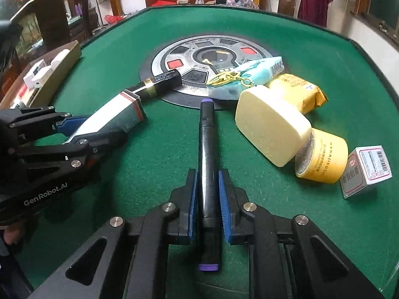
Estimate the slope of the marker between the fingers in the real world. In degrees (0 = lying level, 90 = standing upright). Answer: 1°.
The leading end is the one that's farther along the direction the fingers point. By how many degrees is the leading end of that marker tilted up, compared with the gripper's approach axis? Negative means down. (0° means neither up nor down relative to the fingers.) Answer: 37
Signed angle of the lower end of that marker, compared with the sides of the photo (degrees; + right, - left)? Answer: 0
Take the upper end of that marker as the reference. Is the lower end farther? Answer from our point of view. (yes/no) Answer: No.
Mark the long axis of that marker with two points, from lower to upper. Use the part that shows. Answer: 208,271 and 207,99
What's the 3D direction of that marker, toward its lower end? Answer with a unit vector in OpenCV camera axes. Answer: (-0.02, 0.85, -0.52)
